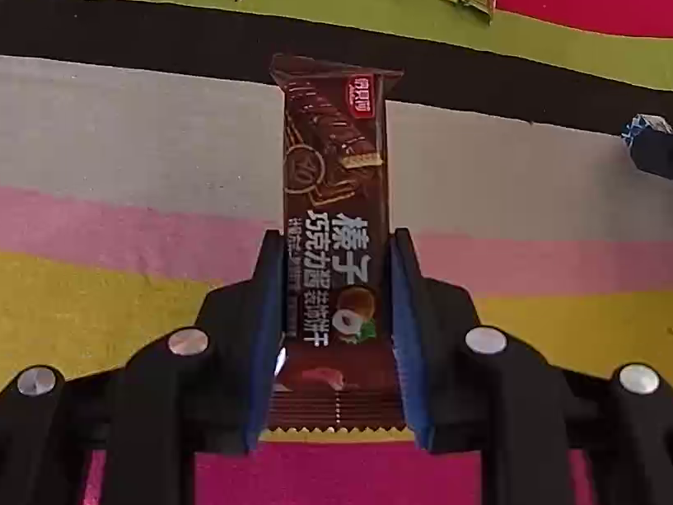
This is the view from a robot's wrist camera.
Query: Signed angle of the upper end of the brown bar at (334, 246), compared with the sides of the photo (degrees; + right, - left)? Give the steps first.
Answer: Ends: upper (331, 54); lower (336, 436)
Result: -1
